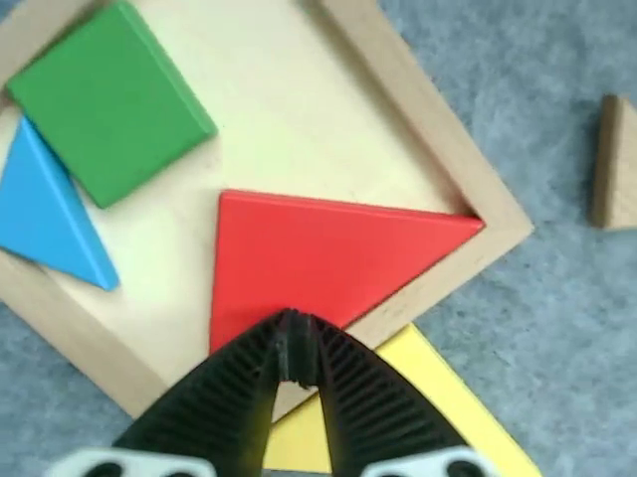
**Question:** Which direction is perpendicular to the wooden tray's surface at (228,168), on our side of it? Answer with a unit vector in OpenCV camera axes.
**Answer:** (-0.01, 0.26, -0.97)

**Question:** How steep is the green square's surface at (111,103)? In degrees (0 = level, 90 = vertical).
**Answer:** 3 degrees

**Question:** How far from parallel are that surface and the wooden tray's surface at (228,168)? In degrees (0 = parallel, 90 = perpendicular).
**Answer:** 2 degrees

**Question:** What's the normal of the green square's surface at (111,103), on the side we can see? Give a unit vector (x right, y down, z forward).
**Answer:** (-0.05, 0.27, -0.96)

